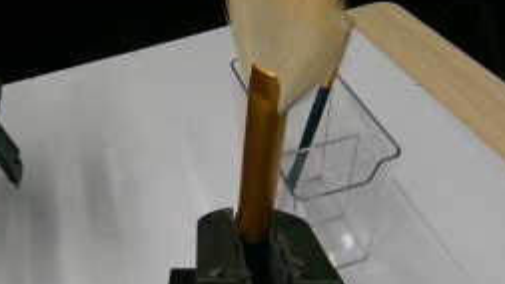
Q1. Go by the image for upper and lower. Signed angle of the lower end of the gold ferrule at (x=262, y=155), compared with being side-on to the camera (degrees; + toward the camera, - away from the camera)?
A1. -21

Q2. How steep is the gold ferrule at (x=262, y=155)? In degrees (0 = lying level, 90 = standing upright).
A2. 67°

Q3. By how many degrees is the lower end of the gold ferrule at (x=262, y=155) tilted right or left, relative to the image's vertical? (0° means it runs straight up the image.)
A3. 4° left

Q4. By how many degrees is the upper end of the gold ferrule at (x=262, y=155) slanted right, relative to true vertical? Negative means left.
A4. 6

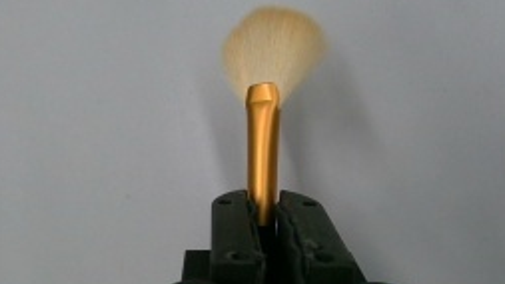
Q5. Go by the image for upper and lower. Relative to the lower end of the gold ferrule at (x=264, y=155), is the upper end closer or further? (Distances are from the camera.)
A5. closer

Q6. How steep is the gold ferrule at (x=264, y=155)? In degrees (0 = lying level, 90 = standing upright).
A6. 30°

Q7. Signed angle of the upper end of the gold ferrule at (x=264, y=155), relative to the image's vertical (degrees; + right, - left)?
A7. 0

